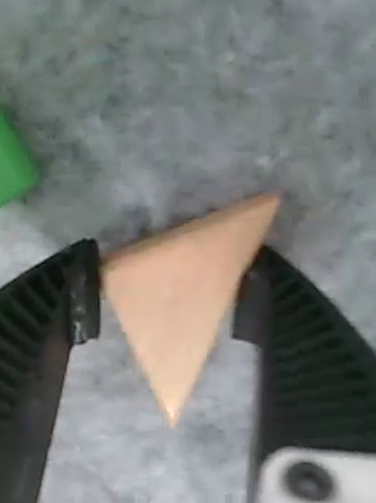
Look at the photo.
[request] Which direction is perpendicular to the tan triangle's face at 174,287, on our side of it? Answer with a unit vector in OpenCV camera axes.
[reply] (0.06, 0.46, -0.89)
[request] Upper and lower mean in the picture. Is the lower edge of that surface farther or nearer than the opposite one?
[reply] farther
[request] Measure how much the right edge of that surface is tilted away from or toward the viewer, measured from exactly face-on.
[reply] away by 3 degrees
